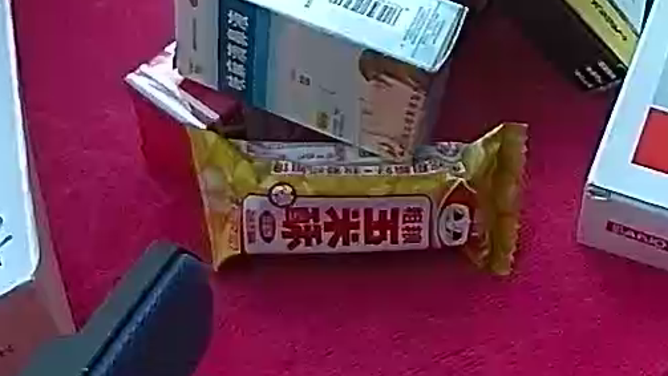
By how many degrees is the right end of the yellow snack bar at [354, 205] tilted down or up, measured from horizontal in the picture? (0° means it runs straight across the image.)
1 deg down.
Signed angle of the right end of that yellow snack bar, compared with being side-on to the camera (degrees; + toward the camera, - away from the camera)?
-4
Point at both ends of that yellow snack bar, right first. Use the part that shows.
[526, 205] and [182, 200]
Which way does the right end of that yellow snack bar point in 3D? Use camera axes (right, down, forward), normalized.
[1.00, 0.01, 0.05]
